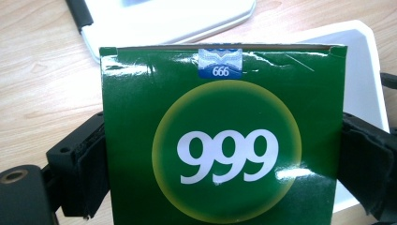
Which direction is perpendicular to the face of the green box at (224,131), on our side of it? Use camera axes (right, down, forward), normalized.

[0.05, 0.16, -0.99]

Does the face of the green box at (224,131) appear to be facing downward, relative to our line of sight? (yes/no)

Yes

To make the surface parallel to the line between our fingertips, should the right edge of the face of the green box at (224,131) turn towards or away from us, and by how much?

Turn it towards us by 3 deg

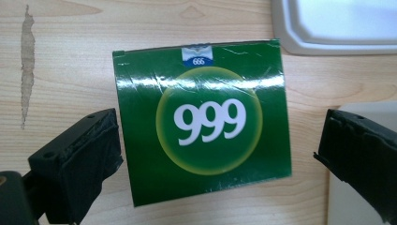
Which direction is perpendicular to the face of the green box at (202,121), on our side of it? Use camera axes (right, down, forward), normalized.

[0.15, 0.05, -0.99]

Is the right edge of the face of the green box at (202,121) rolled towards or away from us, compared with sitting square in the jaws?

Away

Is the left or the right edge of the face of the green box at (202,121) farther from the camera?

Right

